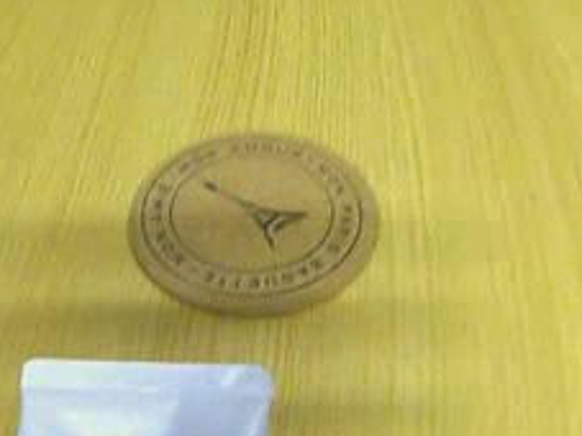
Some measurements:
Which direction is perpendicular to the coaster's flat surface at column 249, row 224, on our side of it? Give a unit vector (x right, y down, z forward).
x=-0.01, y=-0.66, z=-0.75

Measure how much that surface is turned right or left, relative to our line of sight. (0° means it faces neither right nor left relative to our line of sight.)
4° left

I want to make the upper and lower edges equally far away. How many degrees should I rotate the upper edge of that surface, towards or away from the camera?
turn it 41° towards the camera

